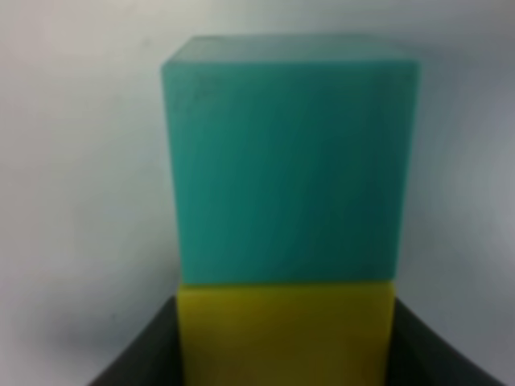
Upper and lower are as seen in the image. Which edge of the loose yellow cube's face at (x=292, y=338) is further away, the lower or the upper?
lower
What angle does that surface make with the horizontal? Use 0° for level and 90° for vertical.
3 degrees
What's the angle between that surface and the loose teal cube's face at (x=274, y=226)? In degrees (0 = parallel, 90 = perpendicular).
2 degrees
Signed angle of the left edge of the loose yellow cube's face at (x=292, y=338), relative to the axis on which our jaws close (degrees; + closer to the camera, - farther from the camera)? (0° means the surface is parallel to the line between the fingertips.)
3
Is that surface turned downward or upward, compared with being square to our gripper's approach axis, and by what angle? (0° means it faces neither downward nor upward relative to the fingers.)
0 degrees
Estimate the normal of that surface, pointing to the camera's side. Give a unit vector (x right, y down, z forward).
x=0.05, y=0.38, z=-0.93
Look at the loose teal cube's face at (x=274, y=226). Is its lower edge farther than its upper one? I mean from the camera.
yes
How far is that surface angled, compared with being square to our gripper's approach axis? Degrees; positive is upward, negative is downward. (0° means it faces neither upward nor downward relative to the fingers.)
-2
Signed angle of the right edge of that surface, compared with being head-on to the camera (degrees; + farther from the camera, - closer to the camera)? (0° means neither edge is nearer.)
6
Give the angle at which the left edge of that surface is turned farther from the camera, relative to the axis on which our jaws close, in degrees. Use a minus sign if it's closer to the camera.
-3
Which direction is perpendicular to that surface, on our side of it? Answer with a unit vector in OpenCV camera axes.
x=0.06, y=0.41, z=-0.91
